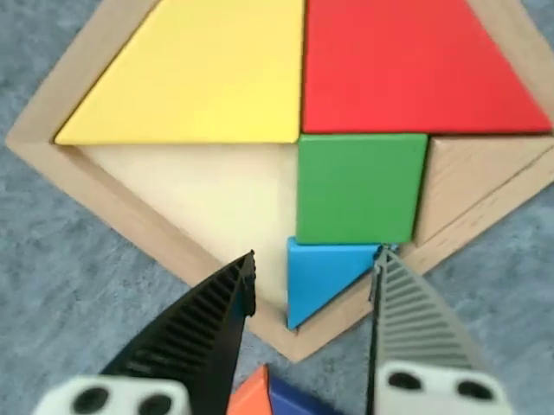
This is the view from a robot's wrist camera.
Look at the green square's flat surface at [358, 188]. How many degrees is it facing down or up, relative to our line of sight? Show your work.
Normal (right, down, forward): [-0.01, 0.48, -0.88]
Result: 26 degrees down.

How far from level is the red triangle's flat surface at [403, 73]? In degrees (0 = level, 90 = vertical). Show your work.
Normal (right, down, forward): [0.00, 0.40, -0.92]
Up: [-0.02, 0.43, -0.90]
Result: 2 degrees.

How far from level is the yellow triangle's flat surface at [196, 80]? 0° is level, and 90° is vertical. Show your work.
Normal (right, down, forward): [-0.03, 0.37, -0.93]
Up: [-0.02, 0.43, -0.90]
Result: 4 degrees.

